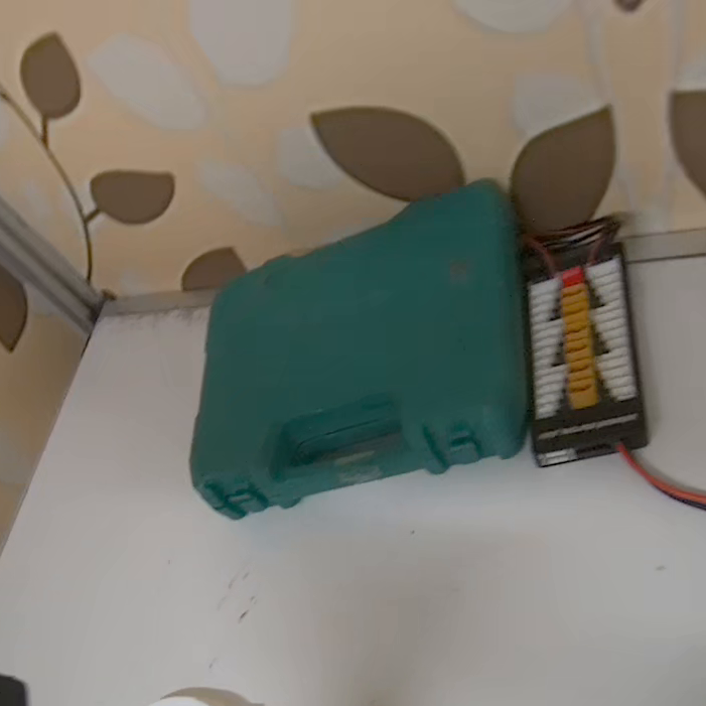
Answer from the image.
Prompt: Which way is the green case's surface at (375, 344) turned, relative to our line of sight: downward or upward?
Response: up

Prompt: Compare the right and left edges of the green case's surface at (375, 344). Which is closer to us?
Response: right

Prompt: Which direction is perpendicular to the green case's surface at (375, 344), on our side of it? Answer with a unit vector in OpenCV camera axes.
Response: [-0.43, -0.58, -0.69]

